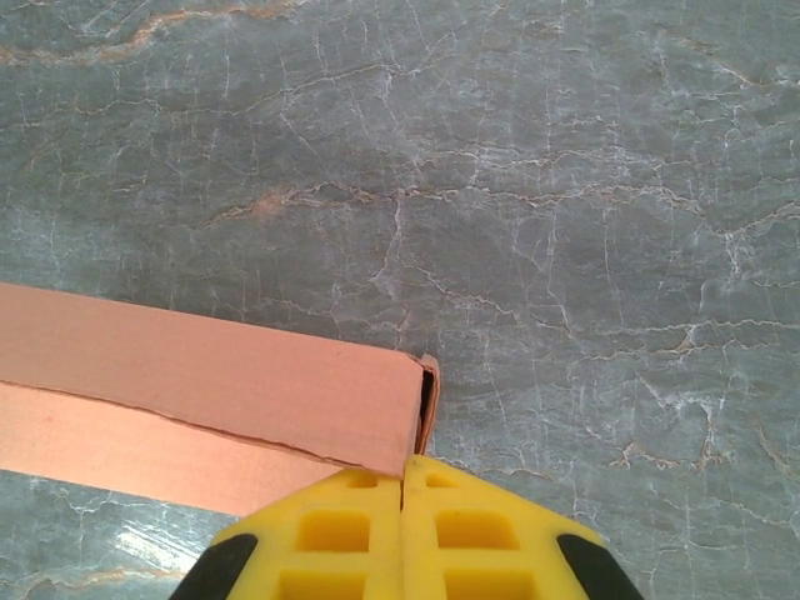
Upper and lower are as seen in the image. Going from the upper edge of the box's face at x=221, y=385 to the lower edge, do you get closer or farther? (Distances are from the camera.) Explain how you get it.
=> Normal (right, down, forward): (0.04, -0.72, -0.70)
Result: Closer.
